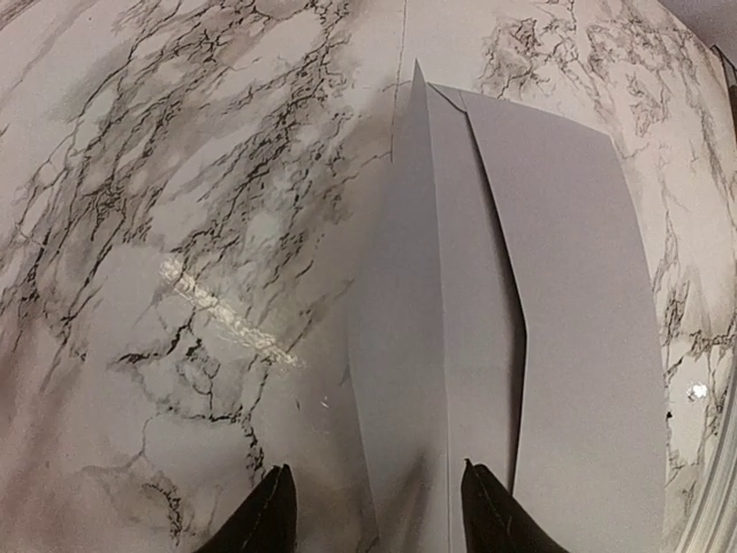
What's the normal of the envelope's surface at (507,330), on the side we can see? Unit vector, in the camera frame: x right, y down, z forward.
[0.17, -0.29, -0.94]
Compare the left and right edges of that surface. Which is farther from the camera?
Right.
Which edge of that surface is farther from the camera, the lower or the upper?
Upper.
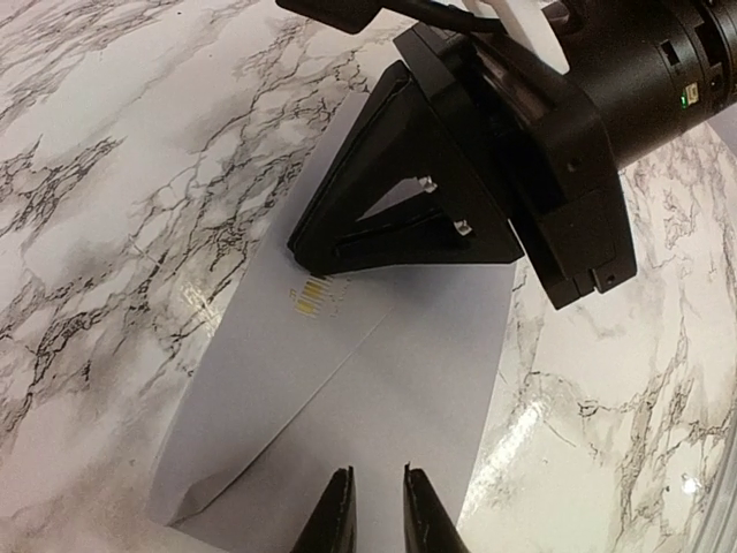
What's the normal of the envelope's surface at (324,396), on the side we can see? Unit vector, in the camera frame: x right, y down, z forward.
[0.20, -0.39, -0.90]
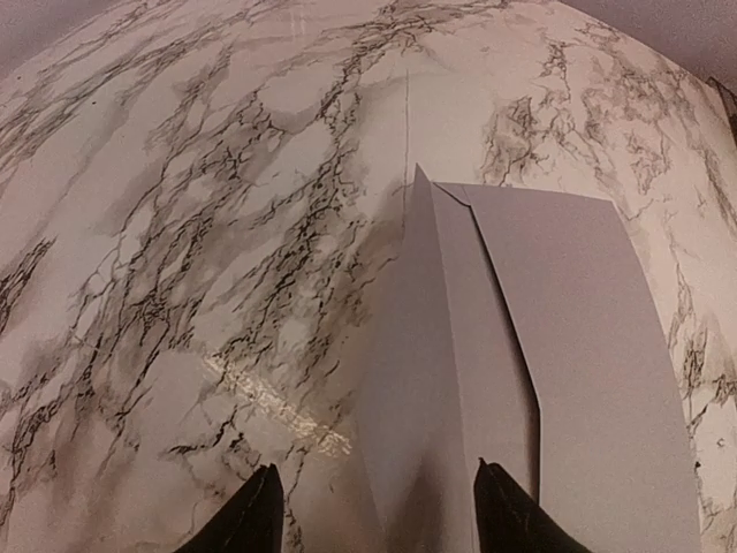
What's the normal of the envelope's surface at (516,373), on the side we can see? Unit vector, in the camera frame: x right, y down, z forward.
[0.03, -0.50, -0.87]
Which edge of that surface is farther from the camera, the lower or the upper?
Upper.
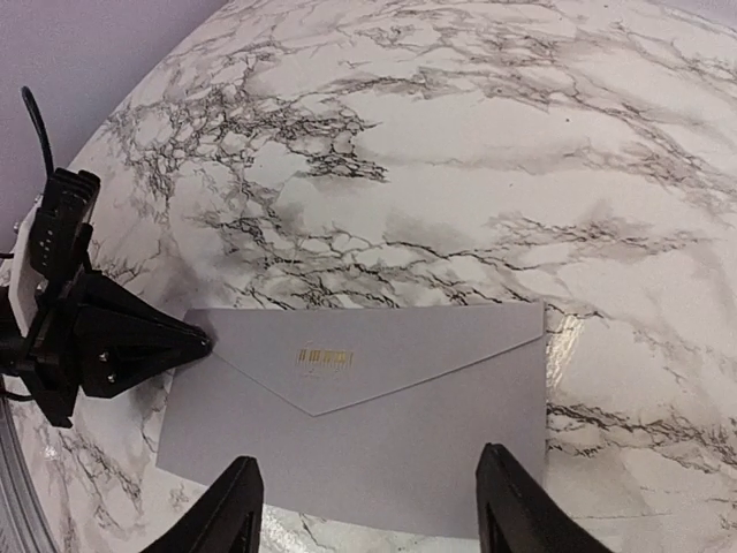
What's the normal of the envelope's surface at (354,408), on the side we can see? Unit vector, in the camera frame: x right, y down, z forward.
[-0.32, -0.44, -0.84]
